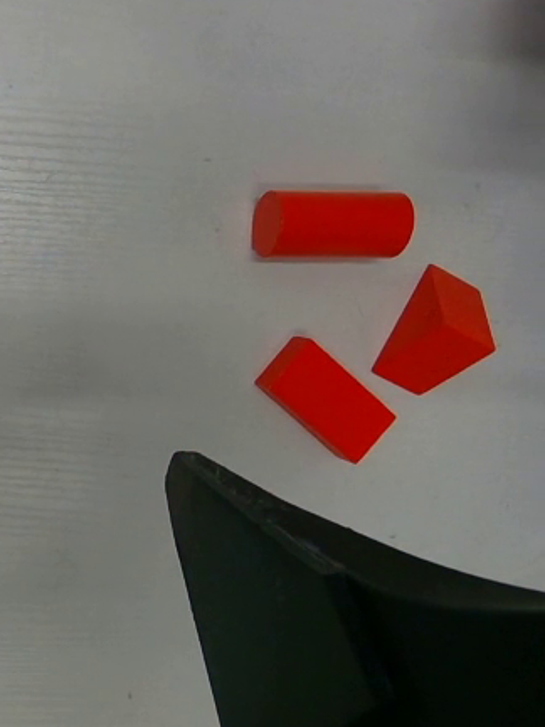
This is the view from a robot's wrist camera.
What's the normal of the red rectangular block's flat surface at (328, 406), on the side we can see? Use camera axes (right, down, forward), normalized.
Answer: x=0.40, y=0.11, z=-0.91
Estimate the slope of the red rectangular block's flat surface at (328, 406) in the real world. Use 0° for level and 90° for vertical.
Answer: 3 deg.
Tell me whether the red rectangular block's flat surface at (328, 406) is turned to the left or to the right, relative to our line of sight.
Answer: Right.
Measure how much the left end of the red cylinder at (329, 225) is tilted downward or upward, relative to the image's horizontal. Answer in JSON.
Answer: {"direction": "down", "degrees": 1}
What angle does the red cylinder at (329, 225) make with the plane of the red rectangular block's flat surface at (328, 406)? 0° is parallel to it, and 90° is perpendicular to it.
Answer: 0 deg.
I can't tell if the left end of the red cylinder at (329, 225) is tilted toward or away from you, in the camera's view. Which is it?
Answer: Toward.
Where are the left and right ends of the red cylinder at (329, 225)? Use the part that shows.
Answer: (252, 226) and (414, 224)
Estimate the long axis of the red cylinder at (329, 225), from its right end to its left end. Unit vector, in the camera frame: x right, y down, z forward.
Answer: x=-0.92, y=0.02, z=-0.40
